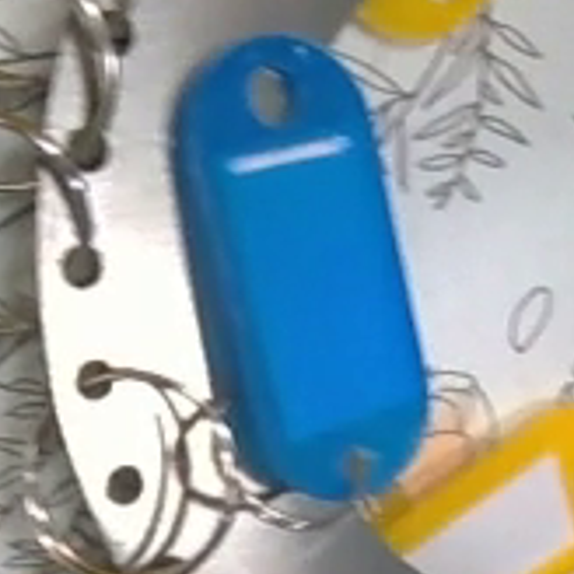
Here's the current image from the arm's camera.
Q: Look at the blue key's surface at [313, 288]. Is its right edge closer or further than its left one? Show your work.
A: Normal (right, down, forward): [0.46, -0.07, -0.88]
Result: Further.
